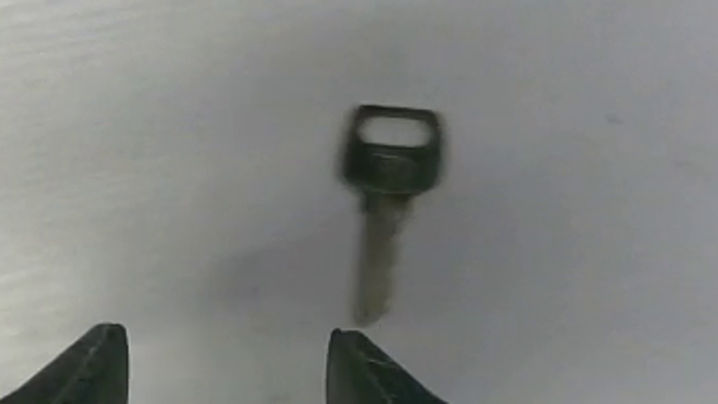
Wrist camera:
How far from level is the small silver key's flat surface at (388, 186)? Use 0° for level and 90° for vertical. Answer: 1 degree
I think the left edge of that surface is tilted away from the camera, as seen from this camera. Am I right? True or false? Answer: false
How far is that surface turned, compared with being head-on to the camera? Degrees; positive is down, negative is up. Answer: 12
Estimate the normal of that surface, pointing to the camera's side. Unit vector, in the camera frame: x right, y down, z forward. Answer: (0.17, 0.22, -0.96)
